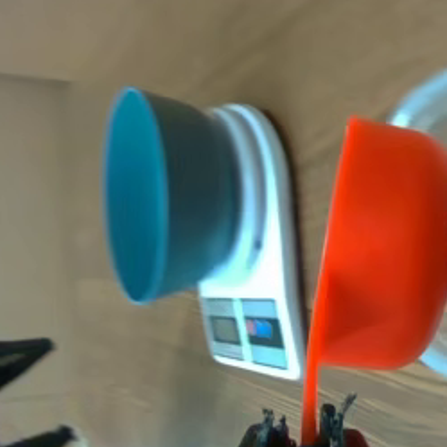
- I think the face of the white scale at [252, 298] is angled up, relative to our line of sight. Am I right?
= no
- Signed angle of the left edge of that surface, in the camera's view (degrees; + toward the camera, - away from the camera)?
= -63
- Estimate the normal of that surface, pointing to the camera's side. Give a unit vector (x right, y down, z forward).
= x=-0.89, y=0.14, z=-0.43
